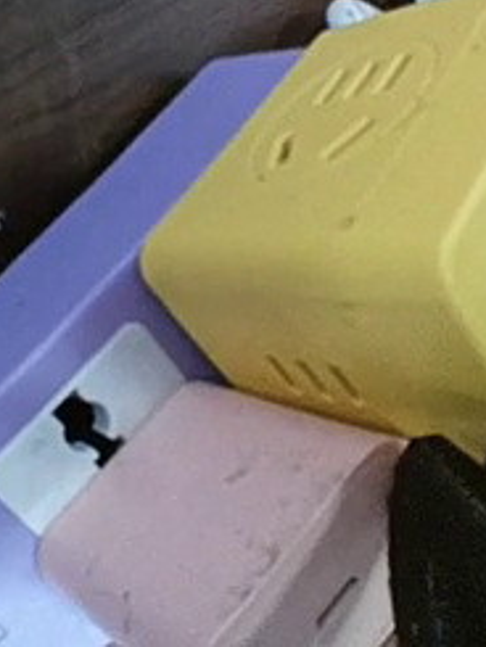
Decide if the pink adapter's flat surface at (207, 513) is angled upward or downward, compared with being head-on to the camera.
upward
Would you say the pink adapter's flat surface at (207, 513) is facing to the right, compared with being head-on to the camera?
no
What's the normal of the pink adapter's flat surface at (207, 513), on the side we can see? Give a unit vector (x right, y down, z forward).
x=-0.52, y=-0.64, z=-0.58
